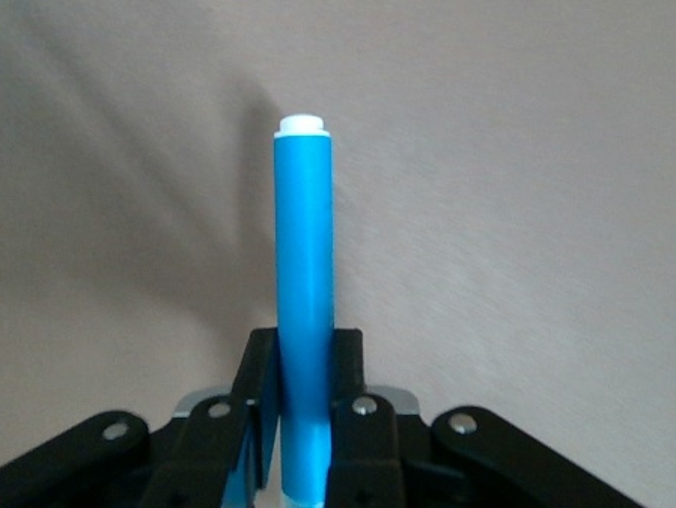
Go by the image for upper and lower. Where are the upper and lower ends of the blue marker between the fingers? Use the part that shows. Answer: (305, 115) and (305, 507)
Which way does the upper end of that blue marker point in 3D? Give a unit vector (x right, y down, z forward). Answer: x=0.00, y=-0.98, z=-0.20
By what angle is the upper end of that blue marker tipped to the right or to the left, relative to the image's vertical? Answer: 0 degrees
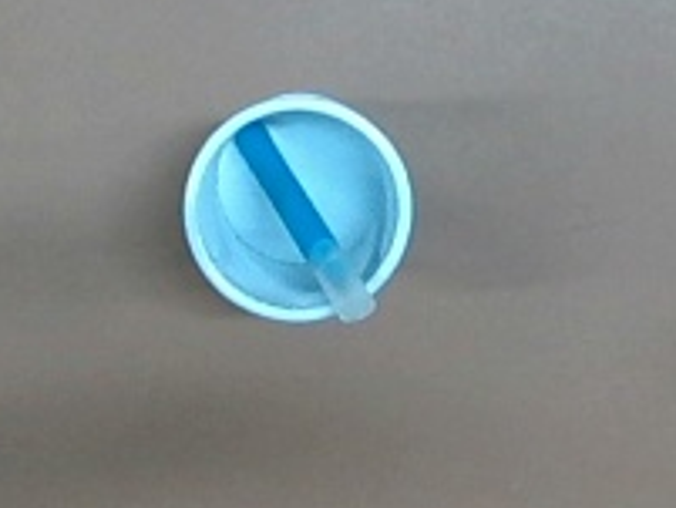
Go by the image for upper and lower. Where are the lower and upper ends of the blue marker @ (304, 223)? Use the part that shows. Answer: (361, 319) and (246, 126)
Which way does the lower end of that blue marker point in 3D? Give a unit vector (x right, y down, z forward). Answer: x=0.39, y=0.64, z=-0.66
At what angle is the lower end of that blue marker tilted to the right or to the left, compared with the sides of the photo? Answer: To the right by 31 degrees
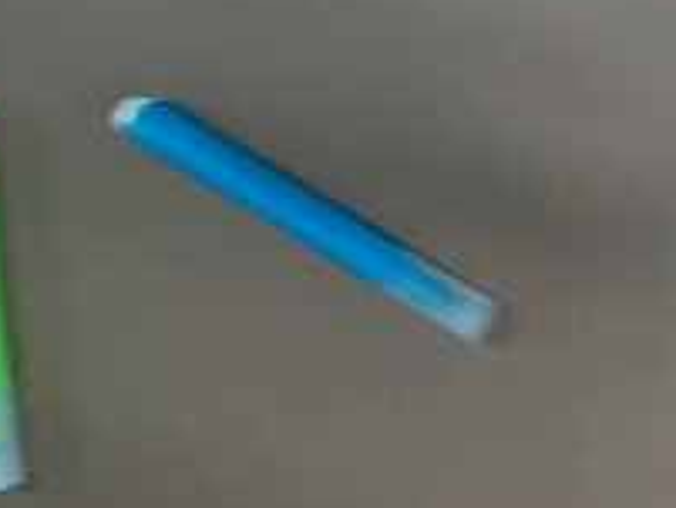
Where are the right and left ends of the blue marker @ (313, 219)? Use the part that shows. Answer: (490, 327) and (121, 102)
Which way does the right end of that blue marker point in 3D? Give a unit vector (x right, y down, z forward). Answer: x=0.83, y=0.53, z=-0.19
